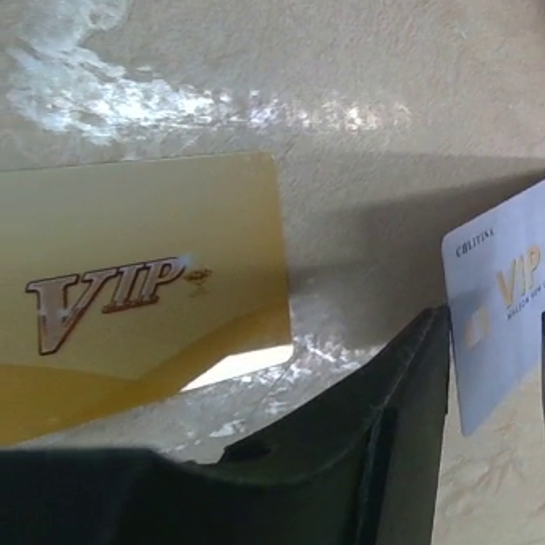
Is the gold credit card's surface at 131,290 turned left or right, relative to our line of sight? right
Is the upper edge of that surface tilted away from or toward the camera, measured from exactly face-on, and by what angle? 16° toward
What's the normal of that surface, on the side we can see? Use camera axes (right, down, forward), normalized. [0.34, 0.24, -0.91]
